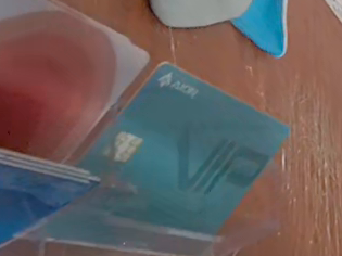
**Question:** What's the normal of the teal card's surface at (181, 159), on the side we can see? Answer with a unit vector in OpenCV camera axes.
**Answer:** [0.59, 0.57, -0.57]

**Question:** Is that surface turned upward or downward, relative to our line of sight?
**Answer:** Downward.

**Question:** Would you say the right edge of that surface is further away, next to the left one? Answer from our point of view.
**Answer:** Yes.

